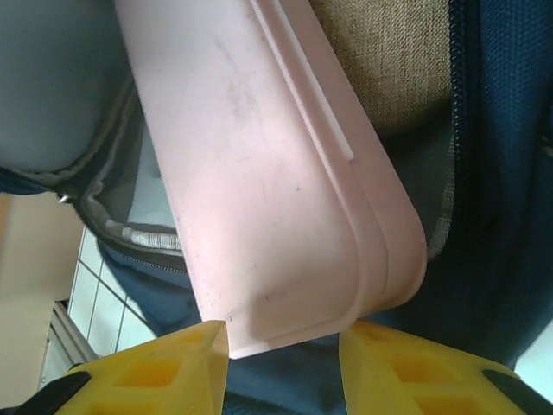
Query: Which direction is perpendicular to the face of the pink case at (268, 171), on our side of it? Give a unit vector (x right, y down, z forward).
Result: [-0.75, 0.09, -0.66]
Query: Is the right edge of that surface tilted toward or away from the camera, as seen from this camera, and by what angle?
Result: 50 degrees toward the camera.
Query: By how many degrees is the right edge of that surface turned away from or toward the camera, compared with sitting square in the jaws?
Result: 48 degrees toward the camera.
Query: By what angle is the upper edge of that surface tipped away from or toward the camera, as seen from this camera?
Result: 2 degrees toward the camera.
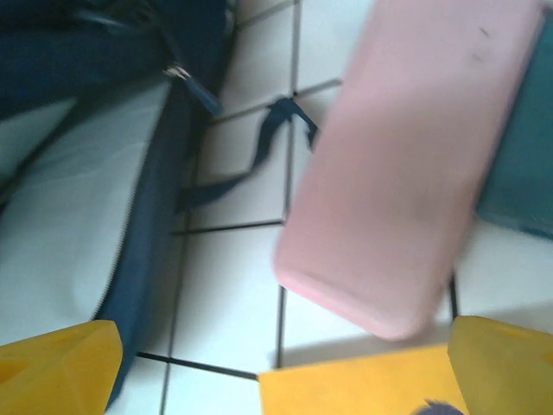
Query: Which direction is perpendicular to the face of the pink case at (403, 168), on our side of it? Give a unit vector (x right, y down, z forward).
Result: [-0.54, -0.28, -0.79]
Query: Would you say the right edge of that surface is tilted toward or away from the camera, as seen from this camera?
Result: Toward the camera.
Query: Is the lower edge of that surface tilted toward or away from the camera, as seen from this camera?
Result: Toward the camera.
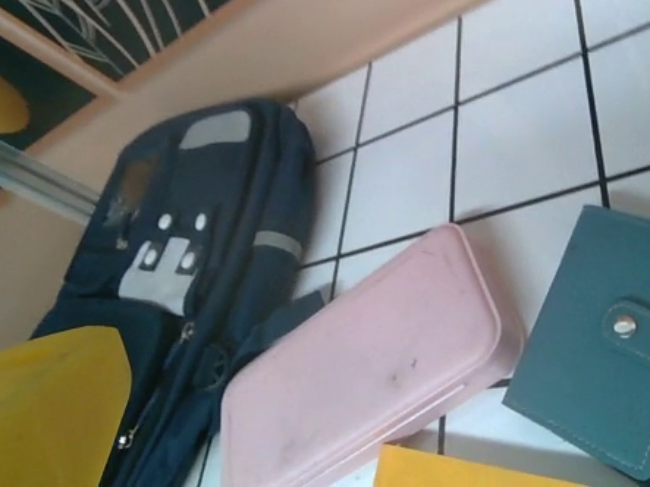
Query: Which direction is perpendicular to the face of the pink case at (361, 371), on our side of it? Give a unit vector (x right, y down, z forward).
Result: [-0.69, -0.40, -0.60]
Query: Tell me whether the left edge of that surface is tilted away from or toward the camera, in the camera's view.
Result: Away from the camera.
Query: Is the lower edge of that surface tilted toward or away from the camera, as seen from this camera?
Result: Toward the camera.
